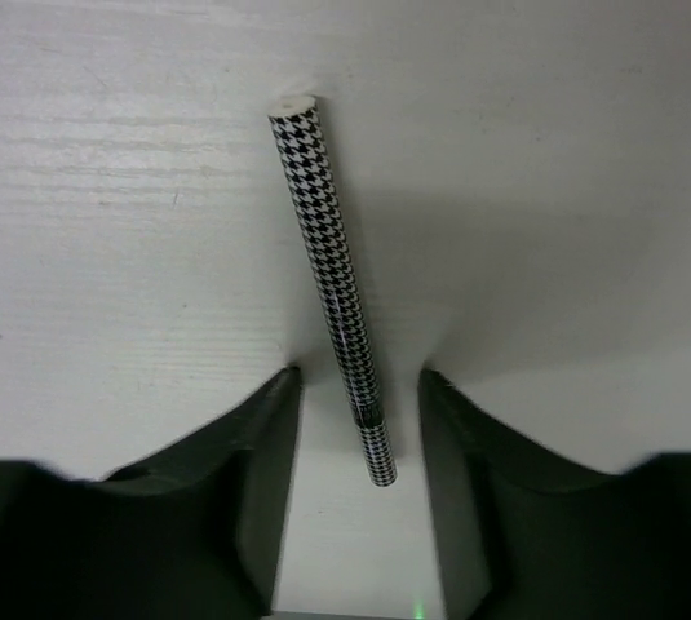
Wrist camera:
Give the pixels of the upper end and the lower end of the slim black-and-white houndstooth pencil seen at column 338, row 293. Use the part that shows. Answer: column 288, row 97 and column 386, row 485
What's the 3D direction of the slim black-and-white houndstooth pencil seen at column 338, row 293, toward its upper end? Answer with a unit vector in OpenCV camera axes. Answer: [-0.18, -0.73, -0.66]
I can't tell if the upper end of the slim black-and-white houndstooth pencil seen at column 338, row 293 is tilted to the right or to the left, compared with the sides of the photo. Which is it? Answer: left
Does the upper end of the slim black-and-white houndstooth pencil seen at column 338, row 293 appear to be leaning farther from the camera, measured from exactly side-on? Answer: no
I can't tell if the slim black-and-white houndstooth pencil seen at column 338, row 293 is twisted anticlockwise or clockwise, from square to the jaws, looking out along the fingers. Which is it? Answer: anticlockwise
